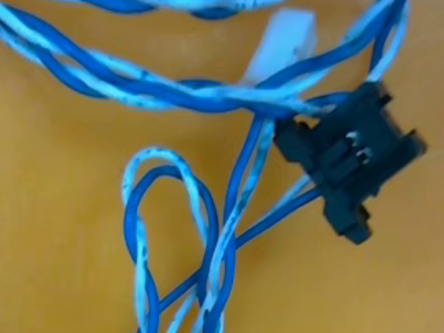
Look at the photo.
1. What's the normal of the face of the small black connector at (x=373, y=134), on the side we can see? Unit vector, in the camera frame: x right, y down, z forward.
(-0.29, 0.00, -0.96)
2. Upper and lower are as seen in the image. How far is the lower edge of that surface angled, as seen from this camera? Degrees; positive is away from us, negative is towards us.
-3
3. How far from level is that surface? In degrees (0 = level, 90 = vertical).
28°
